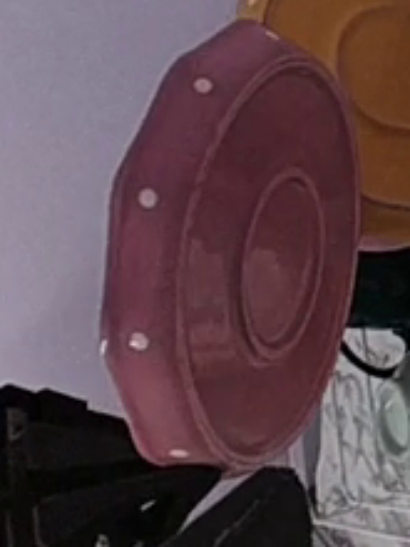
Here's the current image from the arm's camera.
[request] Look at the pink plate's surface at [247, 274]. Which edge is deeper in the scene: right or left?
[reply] right
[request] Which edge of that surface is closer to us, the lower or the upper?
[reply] upper
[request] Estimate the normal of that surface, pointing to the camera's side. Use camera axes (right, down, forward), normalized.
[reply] [0.79, 0.17, -0.58]
